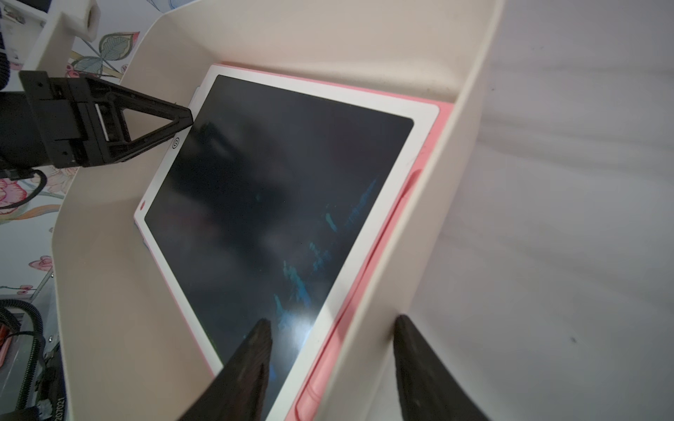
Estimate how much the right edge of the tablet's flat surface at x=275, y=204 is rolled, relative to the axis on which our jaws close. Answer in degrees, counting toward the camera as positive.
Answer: 31
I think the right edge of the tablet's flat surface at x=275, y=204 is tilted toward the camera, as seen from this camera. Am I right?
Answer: yep
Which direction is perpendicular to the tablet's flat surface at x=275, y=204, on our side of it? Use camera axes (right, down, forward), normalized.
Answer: (-0.50, -0.20, -0.85)
